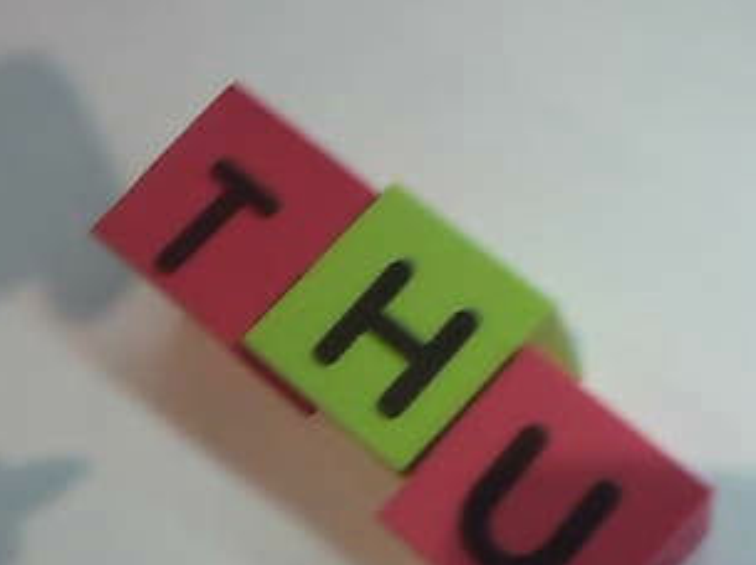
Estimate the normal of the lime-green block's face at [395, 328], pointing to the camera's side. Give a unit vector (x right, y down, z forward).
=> (-0.27, -0.43, -0.86)
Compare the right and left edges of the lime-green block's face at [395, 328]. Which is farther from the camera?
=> Left
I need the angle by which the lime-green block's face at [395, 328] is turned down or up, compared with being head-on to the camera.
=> 24 deg up
